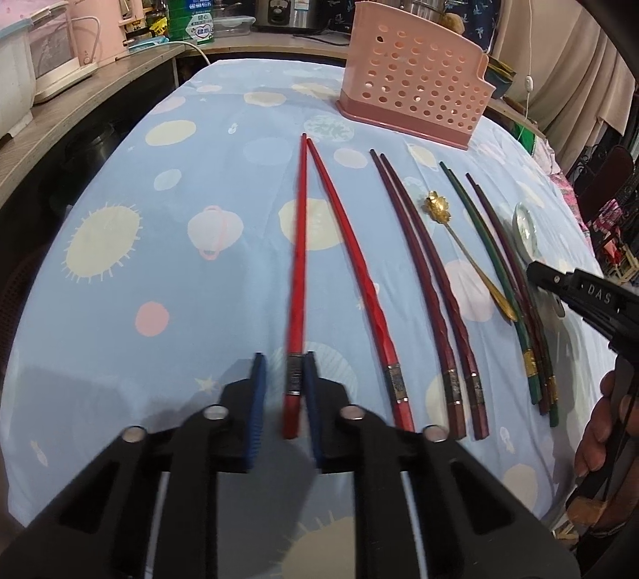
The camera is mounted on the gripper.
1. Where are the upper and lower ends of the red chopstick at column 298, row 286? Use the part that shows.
column 303, row 133 and column 290, row 439
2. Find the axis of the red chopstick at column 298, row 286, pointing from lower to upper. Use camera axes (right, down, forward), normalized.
(0.00, -0.87, 0.50)
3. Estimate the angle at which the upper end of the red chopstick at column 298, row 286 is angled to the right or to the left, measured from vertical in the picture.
right by 2°
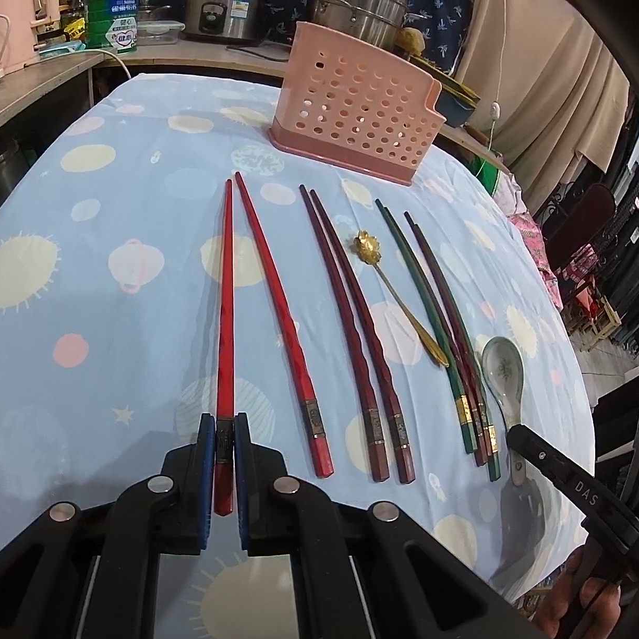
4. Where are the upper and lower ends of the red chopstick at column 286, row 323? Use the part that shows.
column 236, row 172 and column 325, row 477
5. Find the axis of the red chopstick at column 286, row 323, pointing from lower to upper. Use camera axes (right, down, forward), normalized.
(-0.29, -0.84, 0.45)
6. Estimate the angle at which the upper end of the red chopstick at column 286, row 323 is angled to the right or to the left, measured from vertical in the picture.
left by 16°
